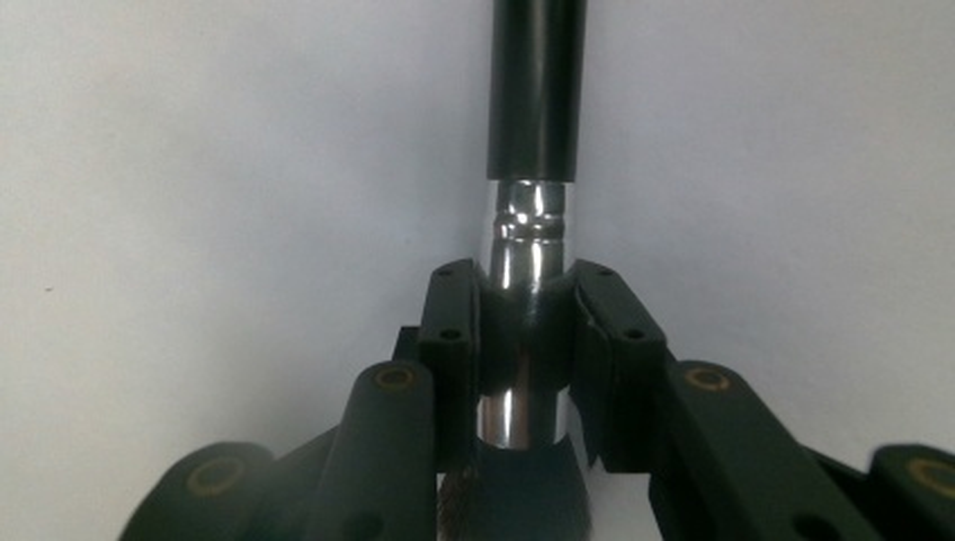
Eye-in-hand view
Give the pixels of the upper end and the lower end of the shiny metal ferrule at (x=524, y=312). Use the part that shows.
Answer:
(x=524, y=181) and (x=524, y=448)
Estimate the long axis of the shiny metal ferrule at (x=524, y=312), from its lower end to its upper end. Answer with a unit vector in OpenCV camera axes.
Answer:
(-0.02, -0.97, -0.23)
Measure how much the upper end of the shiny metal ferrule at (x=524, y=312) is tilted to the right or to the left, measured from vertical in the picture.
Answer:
0 deg
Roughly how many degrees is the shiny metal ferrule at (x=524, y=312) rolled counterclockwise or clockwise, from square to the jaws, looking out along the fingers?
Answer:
2 deg CCW
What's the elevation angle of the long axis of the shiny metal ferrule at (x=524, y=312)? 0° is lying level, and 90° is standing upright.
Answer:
1 deg
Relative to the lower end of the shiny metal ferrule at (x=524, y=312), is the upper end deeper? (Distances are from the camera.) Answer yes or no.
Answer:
no
